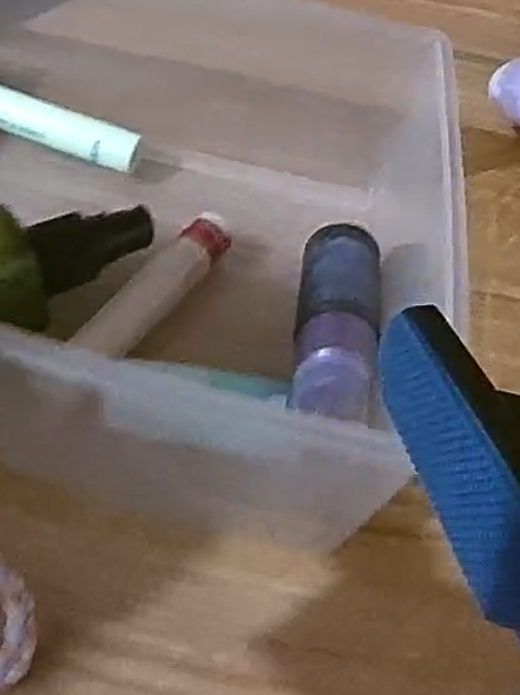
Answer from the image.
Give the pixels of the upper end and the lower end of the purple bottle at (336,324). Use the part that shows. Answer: (342,224) and (327,423)
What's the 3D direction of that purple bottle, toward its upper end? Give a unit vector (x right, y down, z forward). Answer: [0.12, -0.78, 0.61]
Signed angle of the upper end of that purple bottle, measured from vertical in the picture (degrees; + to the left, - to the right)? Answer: -4
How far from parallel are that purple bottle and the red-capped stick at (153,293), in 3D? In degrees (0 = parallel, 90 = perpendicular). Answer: 27 deg
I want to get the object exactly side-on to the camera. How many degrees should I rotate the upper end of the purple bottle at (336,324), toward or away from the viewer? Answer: turn it 41 deg toward the viewer
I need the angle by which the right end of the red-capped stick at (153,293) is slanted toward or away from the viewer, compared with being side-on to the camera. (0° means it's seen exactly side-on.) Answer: 29 deg away from the viewer
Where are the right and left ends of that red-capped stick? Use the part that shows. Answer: (222,224) and (83,359)
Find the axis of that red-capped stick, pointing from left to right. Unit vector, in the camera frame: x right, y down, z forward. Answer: [0.55, -0.66, 0.51]
